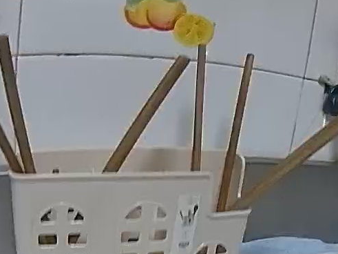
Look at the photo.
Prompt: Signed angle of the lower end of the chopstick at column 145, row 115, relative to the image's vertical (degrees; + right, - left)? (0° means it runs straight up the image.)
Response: -34

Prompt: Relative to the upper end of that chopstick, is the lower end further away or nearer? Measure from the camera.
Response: Further away

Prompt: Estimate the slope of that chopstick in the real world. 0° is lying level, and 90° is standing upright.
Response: 63 degrees

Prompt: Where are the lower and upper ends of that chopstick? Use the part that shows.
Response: column 107, row 174 and column 185, row 57

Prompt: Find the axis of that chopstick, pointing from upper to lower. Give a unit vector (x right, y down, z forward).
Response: (-0.55, 0.82, 0.15)

